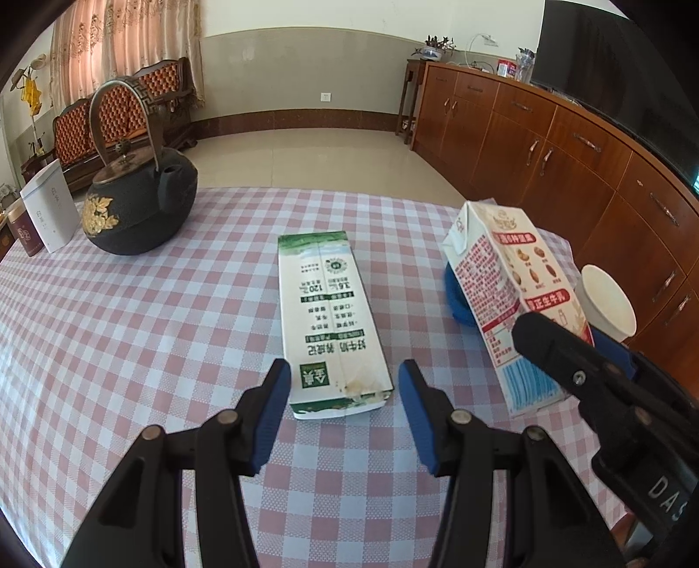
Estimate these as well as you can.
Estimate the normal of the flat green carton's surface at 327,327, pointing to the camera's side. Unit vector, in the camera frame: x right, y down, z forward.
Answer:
(0.08, -0.66, -0.75)
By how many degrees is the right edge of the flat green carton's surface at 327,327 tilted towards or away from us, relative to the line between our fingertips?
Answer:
3 degrees away
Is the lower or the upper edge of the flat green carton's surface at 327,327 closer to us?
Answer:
lower
